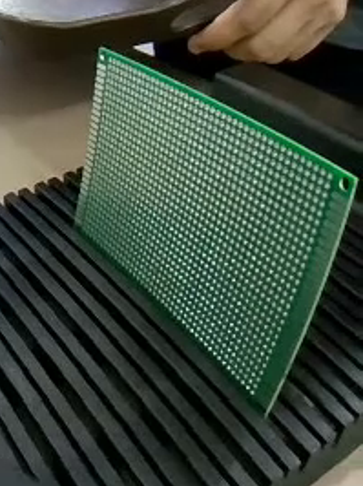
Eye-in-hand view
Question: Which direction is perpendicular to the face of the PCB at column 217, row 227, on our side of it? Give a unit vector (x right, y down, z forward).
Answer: [-0.73, 0.14, -0.67]

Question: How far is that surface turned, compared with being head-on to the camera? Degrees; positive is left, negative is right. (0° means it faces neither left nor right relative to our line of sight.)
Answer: 44

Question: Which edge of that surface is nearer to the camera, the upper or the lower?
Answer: upper

